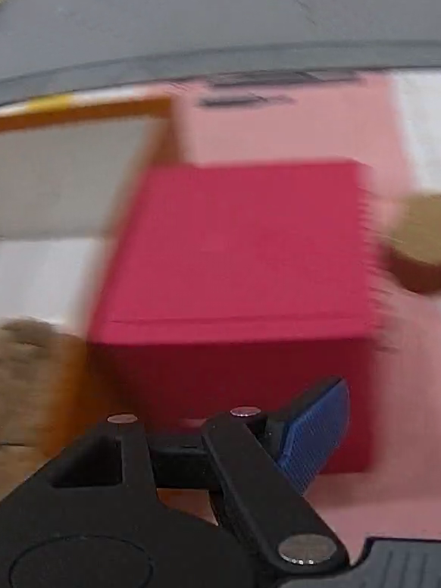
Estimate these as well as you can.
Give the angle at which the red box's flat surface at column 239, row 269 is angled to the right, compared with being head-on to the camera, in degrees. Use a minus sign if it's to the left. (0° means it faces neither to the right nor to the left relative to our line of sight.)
-12

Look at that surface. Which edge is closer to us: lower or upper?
lower

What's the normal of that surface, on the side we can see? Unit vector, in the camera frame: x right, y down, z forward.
(-0.18, -0.68, -0.71)

